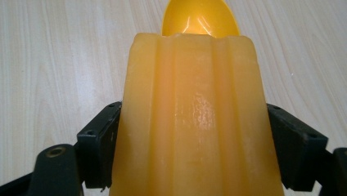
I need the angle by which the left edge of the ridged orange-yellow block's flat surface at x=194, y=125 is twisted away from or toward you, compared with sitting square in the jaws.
away by 1°
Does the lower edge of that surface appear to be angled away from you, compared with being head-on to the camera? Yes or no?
no
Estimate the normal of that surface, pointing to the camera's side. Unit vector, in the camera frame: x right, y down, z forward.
(0.00, -0.30, -0.95)
